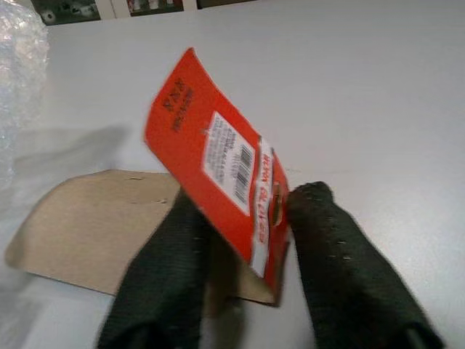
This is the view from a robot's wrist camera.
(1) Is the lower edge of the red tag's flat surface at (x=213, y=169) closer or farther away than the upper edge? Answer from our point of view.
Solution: Closer
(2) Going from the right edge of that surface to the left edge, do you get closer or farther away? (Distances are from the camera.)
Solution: Closer
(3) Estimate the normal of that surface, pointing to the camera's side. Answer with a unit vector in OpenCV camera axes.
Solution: (0.80, -0.34, -0.49)
